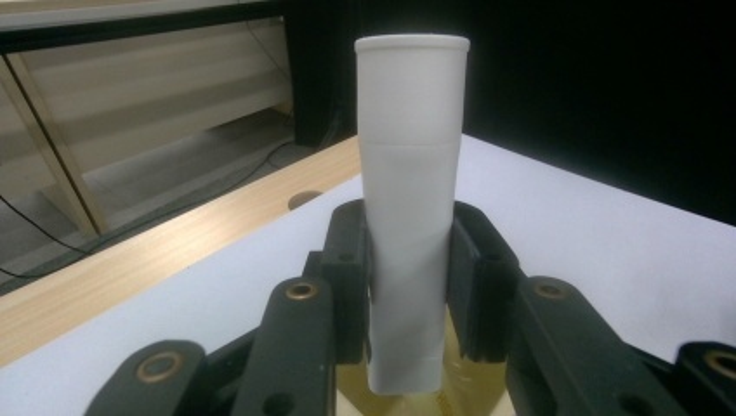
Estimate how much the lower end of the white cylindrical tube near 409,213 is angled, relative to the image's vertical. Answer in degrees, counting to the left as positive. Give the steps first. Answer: Ends: lower 409,394; upper 408,34
Result: 0
